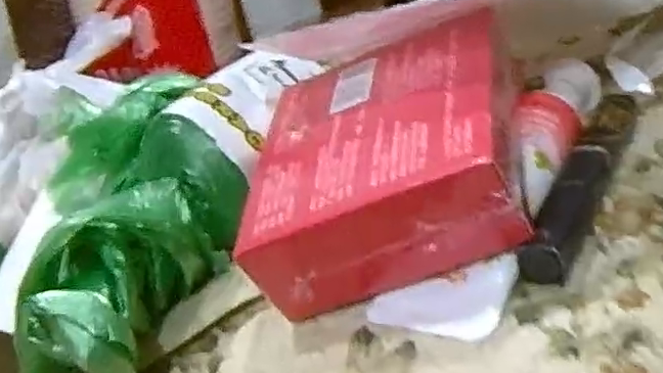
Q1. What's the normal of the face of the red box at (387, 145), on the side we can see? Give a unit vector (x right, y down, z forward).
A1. x=-0.50, y=-0.68, z=-0.53

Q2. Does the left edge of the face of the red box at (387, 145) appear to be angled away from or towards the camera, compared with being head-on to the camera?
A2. away from the camera

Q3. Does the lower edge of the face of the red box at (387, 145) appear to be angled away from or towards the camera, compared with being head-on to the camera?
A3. towards the camera

